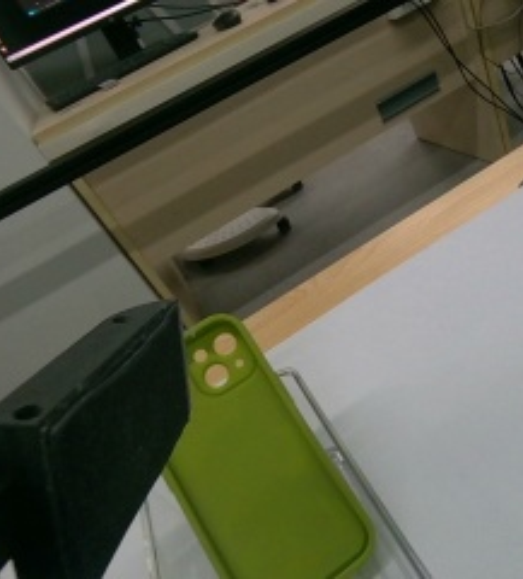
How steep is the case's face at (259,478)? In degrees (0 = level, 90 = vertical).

42°.

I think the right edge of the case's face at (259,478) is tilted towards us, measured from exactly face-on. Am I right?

Yes.

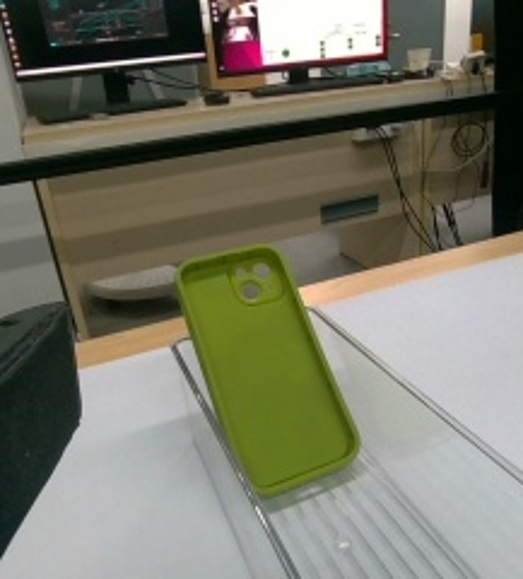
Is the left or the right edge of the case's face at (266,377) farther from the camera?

The right edge.

